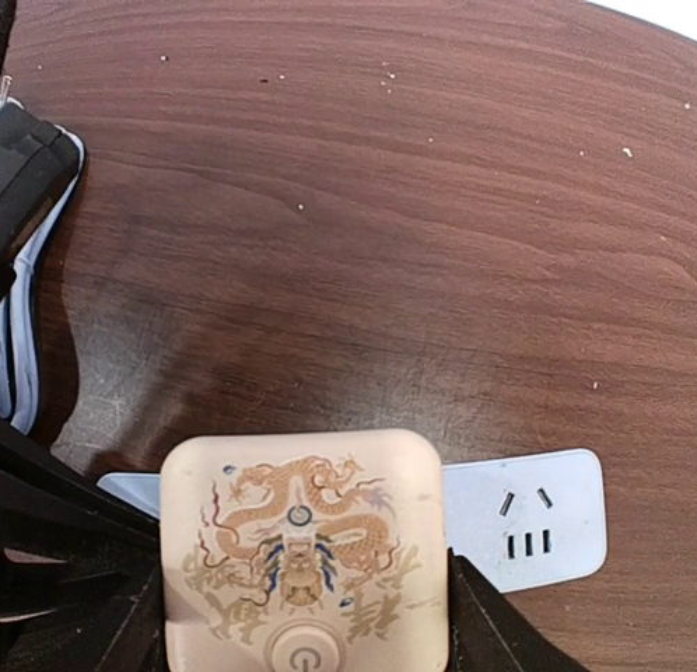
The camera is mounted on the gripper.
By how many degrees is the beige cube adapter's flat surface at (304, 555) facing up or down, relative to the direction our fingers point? 42° up.
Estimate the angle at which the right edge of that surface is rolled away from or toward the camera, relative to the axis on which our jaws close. 0°.
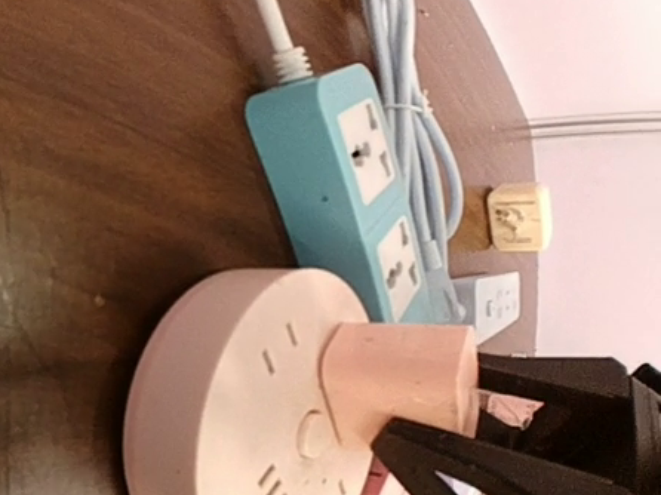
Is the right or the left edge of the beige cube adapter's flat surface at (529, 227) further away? The left edge.
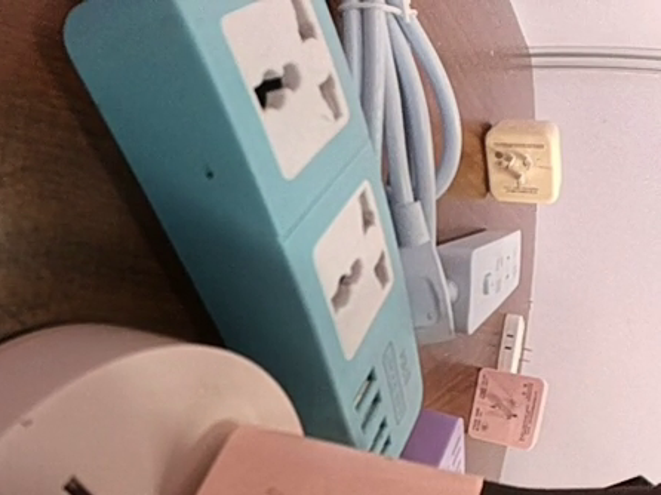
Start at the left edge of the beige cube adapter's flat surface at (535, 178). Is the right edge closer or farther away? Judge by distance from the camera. Closer.
